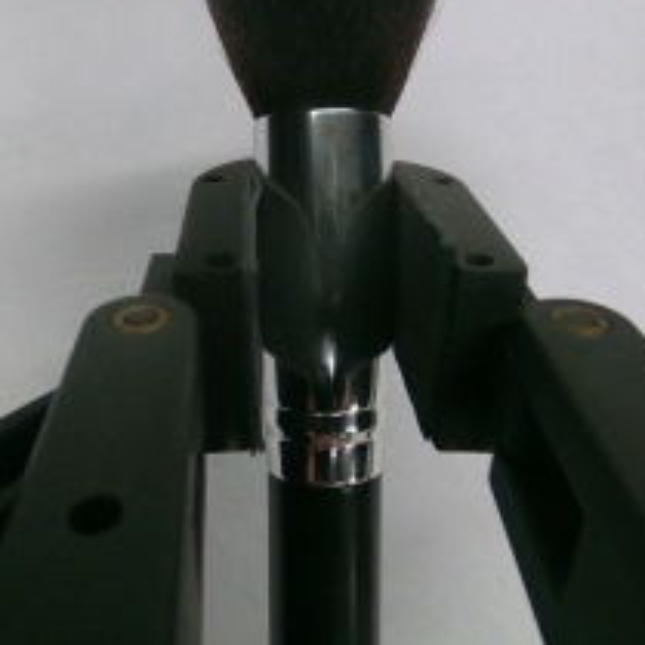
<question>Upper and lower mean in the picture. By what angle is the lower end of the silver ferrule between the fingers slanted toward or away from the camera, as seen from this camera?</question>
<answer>Toward by 2 deg.</answer>
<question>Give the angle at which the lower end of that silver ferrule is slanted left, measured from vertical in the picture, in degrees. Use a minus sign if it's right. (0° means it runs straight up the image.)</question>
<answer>0</answer>
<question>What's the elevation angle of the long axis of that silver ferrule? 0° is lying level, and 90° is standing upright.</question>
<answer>6 deg.</answer>
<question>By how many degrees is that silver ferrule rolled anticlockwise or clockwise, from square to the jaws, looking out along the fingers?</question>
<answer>Clockwise by 1 deg.</answer>
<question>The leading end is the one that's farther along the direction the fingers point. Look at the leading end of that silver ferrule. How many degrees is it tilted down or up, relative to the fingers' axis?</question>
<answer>Up by 69 deg.</answer>
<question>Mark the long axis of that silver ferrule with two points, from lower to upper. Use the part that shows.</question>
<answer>(325, 486) and (328, 110)</answer>
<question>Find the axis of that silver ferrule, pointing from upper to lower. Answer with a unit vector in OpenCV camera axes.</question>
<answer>x=-0.01, y=1.00, z=0.00</answer>
